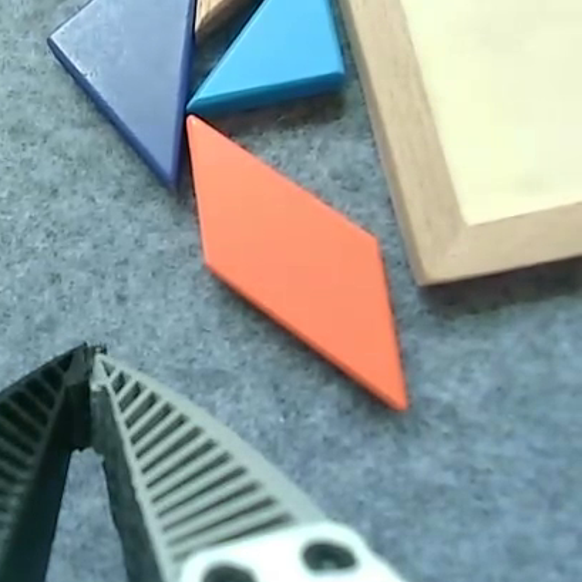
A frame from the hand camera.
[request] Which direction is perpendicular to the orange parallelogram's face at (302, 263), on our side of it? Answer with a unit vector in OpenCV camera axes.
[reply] x=0.04, y=-0.10, z=-0.99
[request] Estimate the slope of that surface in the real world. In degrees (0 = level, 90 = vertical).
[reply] 0 degrees.
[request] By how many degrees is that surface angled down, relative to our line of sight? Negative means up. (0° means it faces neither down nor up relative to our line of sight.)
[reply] -8
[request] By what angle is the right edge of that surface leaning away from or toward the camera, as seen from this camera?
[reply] Away from the camera by 3 degrees.
